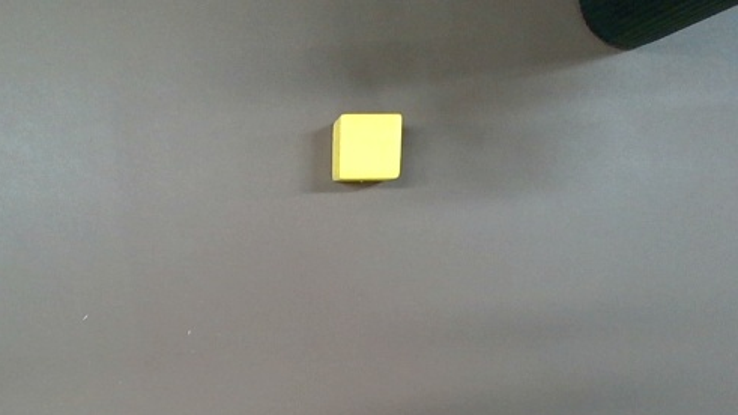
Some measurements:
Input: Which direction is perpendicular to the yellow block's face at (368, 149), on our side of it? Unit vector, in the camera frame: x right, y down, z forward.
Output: [0.21, -0.01, -0.98]
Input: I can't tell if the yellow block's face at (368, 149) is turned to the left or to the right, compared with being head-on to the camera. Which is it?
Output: To the right.
